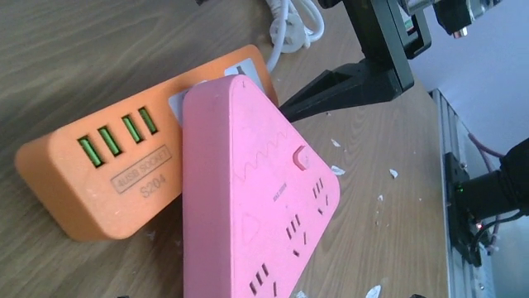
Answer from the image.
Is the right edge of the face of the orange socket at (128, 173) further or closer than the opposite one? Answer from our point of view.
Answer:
further
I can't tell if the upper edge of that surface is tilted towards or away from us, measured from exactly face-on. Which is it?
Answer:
away
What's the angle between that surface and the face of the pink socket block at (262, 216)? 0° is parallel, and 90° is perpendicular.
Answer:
4 degrees
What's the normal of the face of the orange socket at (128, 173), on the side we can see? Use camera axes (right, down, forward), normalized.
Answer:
[0.80, -0.18, -0.58]
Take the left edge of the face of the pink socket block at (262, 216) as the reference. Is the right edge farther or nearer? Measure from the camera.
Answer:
farther
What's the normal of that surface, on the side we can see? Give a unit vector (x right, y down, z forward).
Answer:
[0.82, -0.13, -0.56]
